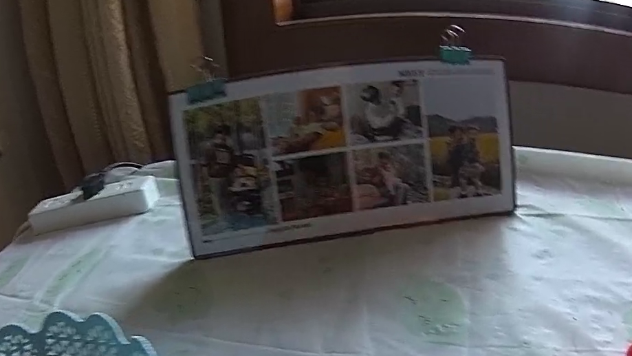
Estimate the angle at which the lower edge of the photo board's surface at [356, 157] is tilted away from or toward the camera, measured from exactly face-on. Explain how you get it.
Normal (right, down, forward): (0.03, 0.08, -1.00)
Result: Away from the camera by 2 deg.
